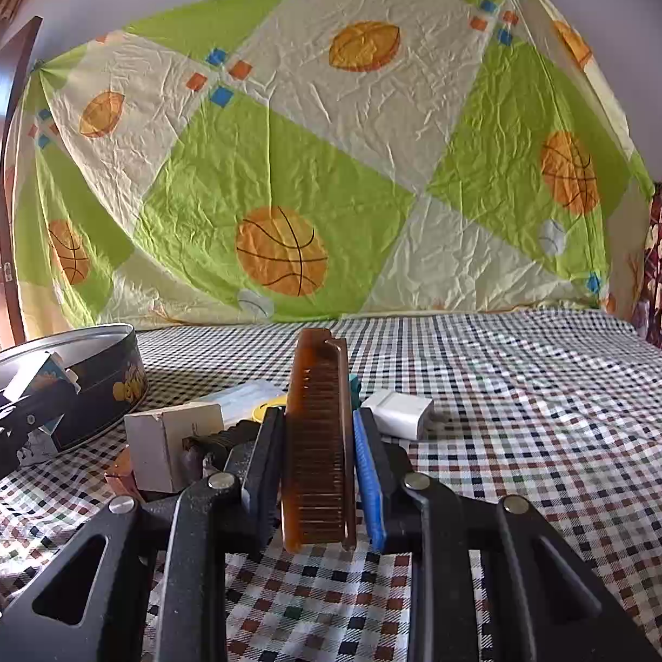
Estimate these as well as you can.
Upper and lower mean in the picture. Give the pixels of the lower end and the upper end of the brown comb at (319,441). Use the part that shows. (318,553) and (320,328)
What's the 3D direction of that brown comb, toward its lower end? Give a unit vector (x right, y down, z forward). [0.02, 0.70, -0.72]
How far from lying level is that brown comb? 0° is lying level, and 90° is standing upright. 29 degrees
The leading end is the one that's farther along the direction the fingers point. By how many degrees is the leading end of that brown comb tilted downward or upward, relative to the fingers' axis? Up by 29 degrees
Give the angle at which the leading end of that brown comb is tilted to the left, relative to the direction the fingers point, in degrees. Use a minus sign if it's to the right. -1
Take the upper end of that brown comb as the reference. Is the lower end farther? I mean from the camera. No
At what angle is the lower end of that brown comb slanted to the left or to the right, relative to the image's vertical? 0 degrees
